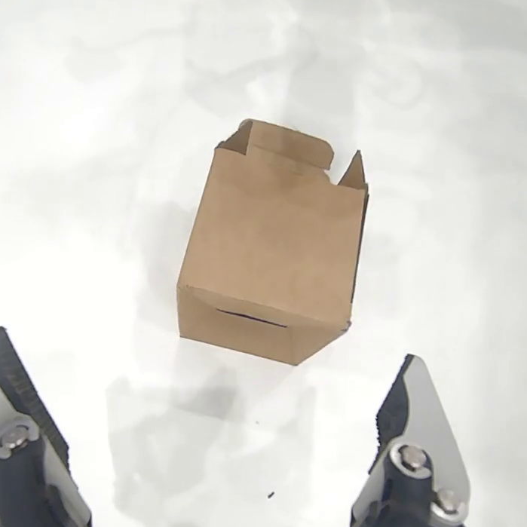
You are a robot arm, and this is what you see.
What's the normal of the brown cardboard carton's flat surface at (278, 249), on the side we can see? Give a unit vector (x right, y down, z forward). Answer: [0.22, -0.44, -0.87]
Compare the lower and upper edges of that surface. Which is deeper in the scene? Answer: upper
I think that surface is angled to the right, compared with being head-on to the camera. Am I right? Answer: yes
